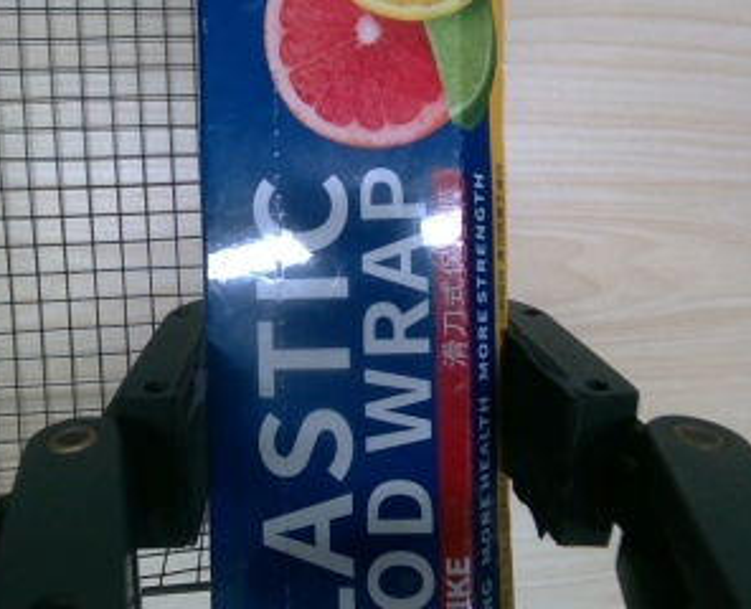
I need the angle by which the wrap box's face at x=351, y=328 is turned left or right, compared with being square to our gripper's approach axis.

right by 1 degree

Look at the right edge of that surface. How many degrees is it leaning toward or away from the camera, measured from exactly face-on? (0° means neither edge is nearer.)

away from the camera by 6 degrees

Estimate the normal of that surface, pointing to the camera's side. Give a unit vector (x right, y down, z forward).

(0.15, -0.01, -0.99)

